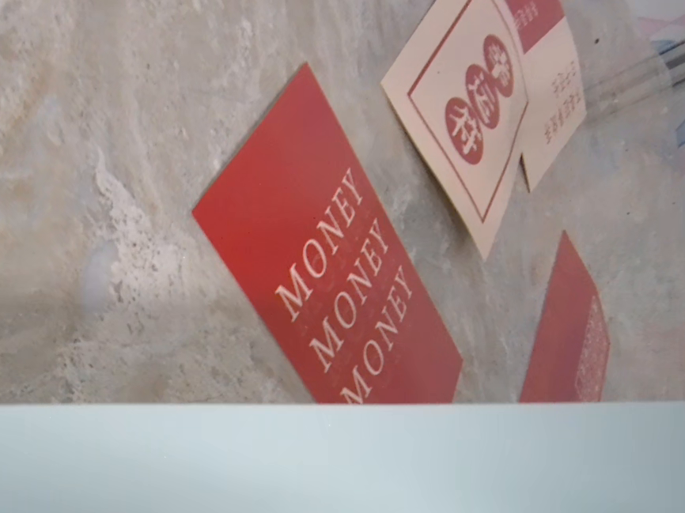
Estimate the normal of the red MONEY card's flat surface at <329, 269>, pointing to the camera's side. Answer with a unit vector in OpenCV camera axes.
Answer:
(0.83, -0.28, -0.49)
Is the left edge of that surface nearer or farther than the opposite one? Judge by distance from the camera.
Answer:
Nearer
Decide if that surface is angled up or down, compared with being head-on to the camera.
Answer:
Up
